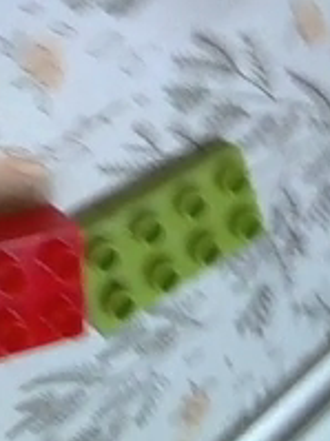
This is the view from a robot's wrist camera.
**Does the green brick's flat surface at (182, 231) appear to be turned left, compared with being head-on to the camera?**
no

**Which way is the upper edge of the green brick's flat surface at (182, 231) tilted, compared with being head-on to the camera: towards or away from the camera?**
towards

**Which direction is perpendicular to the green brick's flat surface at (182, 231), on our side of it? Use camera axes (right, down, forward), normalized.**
[0.50, 0.24, -0.83]

